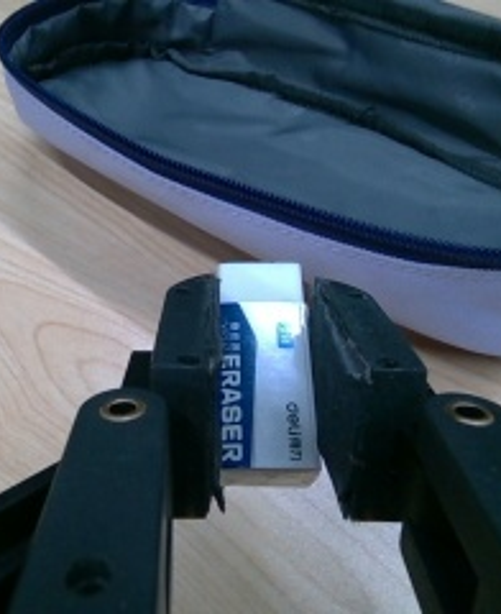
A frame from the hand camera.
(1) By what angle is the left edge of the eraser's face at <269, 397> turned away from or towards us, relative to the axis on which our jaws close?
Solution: Away by 2 deg.
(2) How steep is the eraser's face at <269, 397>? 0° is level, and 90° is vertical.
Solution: 8 deg.
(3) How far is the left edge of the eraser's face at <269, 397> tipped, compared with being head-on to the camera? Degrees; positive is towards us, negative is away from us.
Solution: 3
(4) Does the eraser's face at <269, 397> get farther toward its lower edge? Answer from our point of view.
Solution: No.
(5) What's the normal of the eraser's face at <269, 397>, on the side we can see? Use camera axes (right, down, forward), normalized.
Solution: x=0.01, y=-0.49, z=-0.87
